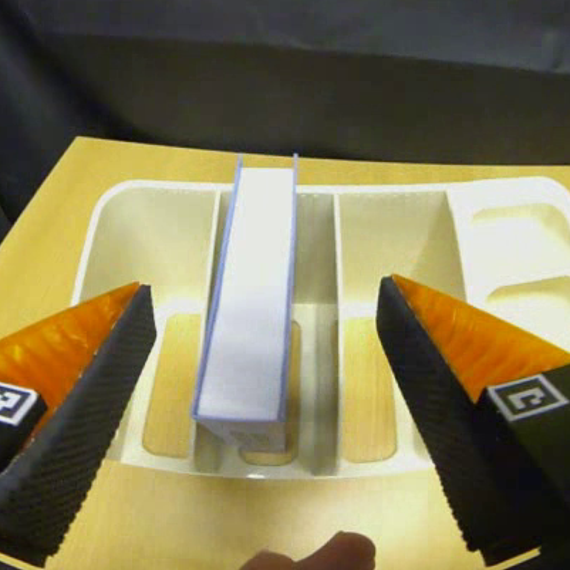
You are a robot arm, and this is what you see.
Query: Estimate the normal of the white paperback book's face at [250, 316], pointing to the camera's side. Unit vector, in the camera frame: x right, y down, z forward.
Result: x=0.01, y=-0.50, z=-0.86
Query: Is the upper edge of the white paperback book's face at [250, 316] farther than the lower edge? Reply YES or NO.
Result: YES
